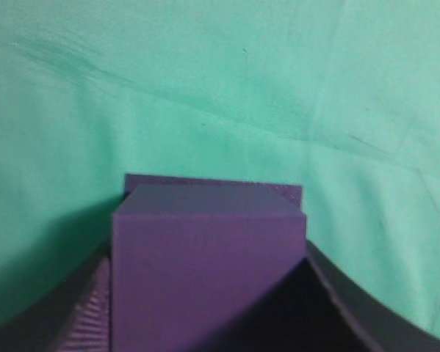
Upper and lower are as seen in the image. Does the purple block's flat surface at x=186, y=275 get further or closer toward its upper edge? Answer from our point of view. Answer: Closer
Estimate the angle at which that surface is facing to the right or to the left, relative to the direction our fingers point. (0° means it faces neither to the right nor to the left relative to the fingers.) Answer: Right by 6°
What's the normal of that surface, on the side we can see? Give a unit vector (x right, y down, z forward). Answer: x=0.15, y=0.09, z=-0.98
